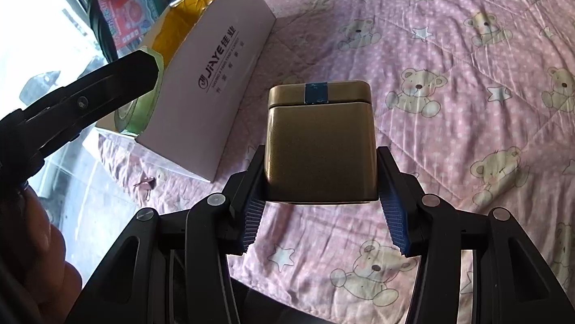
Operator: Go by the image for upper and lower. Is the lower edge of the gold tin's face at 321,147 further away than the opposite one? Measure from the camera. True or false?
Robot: false
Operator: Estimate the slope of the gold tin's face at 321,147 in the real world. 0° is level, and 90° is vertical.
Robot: 20 degrees
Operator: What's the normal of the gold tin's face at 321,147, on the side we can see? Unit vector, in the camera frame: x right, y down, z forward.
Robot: (-0.25, -0.11, -0.96)
